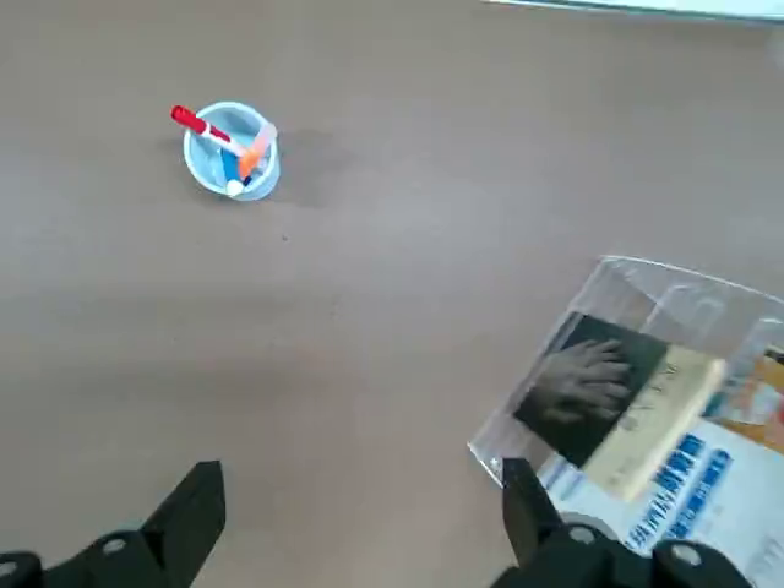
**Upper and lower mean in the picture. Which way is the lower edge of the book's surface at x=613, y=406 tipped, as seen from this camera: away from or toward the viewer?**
toward the viewer

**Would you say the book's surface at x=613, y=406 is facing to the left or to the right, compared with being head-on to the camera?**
to the left

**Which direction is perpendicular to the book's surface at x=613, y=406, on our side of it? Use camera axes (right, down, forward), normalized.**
(-0.76, -0.56, -0.32)

